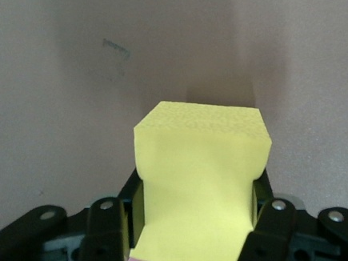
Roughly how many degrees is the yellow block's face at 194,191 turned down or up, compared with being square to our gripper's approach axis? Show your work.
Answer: Normal (right, down, forward): [-0.13, 0.29, -0.95]
Fingers: [0.14, -0.27, 0.95]
Result: Down by 1 deg.
